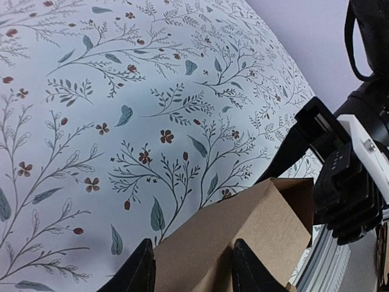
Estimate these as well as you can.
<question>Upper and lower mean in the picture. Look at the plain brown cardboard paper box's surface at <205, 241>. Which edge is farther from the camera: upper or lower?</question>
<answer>Upper</answer>
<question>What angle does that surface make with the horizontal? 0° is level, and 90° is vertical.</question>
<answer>87°</answer>
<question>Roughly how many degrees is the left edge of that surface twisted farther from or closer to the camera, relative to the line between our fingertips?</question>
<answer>38° farther</answer>
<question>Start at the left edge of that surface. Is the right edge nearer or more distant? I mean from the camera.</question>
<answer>Nearer</answer>
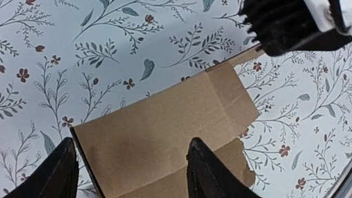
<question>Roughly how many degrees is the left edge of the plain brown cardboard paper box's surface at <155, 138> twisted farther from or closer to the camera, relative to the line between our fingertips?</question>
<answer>5° closer</answer>
